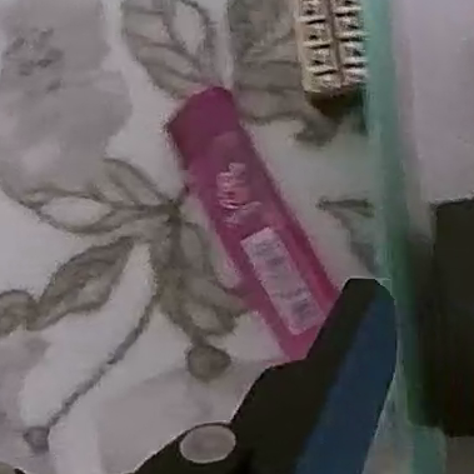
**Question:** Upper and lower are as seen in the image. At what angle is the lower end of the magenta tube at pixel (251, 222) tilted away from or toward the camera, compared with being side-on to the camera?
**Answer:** toward the camera by 19°

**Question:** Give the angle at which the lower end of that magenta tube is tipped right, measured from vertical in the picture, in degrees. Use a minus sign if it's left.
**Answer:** 27

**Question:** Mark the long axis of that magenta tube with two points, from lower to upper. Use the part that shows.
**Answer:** (319, 345) and (190, 96)

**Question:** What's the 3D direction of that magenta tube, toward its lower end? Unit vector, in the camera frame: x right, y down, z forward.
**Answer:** (0.44, 0.84, -0.31)

